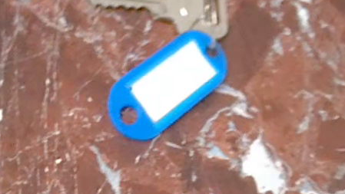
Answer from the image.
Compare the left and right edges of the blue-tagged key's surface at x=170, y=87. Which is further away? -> Right.
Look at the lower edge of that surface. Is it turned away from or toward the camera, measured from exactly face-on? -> Toward.
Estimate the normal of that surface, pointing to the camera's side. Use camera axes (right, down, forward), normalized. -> (0.30, -0.35, -0.89)
